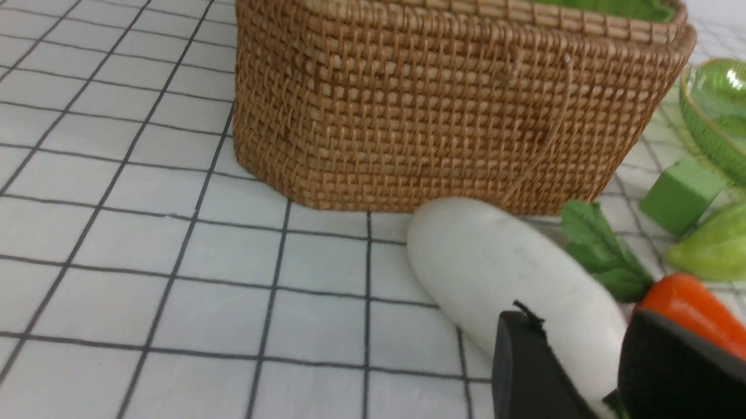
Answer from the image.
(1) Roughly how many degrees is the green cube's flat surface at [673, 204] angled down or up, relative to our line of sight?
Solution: down by 17°
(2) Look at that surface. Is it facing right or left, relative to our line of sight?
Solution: left
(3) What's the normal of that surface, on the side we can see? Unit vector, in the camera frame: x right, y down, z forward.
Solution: x=-0.71, y=0.29, z=-0.65
